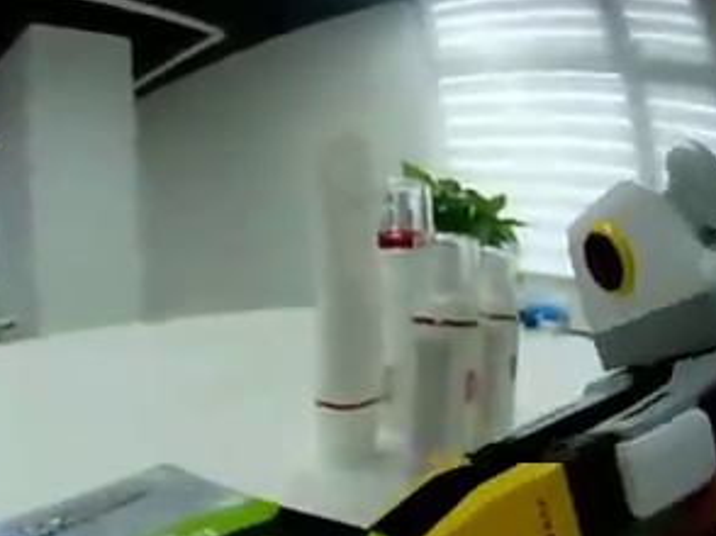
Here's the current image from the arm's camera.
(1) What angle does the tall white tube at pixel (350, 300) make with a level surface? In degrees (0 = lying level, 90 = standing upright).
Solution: 89 degrees
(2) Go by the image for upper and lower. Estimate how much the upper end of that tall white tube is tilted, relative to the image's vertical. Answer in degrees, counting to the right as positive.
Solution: 0
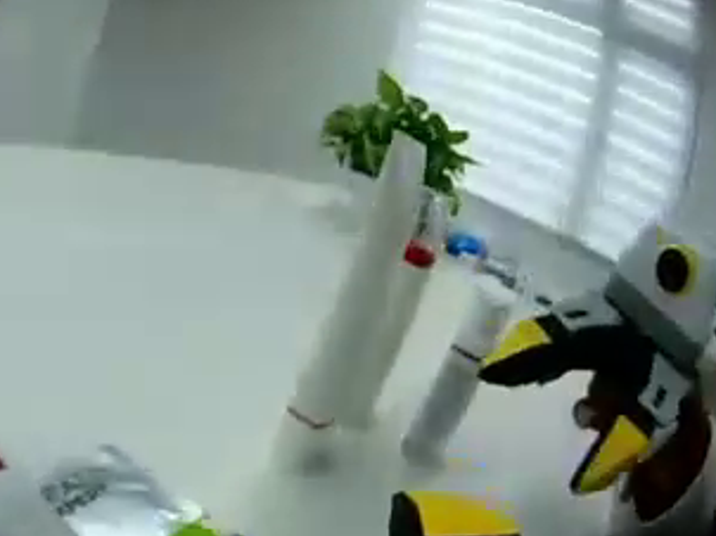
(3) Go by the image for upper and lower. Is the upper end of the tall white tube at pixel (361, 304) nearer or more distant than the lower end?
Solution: nearer
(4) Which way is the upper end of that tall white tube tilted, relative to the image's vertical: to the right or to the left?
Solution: to the right
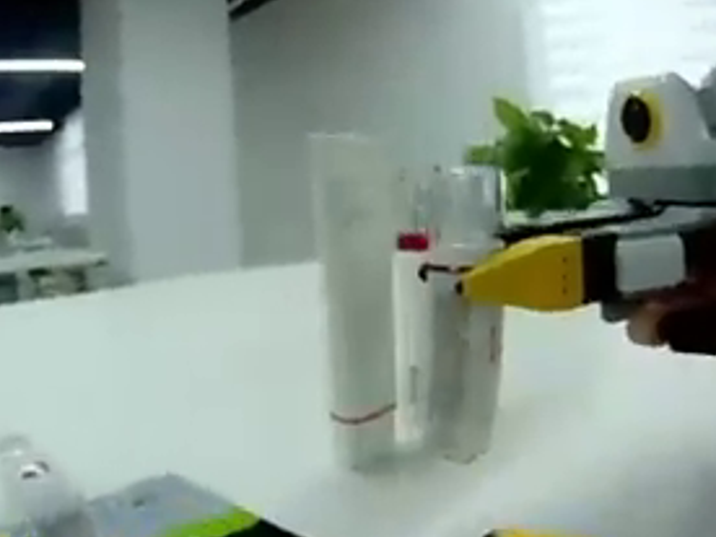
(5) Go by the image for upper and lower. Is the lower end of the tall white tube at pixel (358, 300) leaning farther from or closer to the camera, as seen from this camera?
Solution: farther from the camera
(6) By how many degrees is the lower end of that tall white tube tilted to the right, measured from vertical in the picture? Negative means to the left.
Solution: 4
